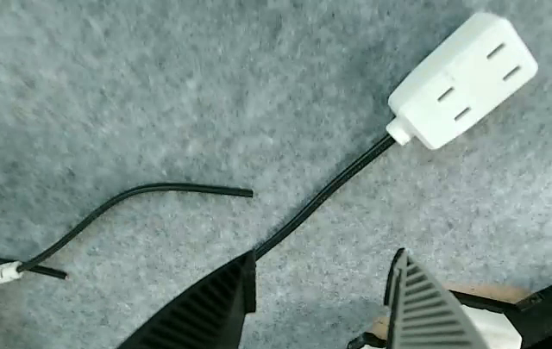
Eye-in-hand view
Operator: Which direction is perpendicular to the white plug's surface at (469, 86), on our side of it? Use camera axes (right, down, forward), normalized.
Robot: (0.00, 0.47, -0.88)
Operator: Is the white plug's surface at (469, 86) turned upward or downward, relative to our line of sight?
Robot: down
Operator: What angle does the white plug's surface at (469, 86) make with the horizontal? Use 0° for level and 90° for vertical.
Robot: 4°
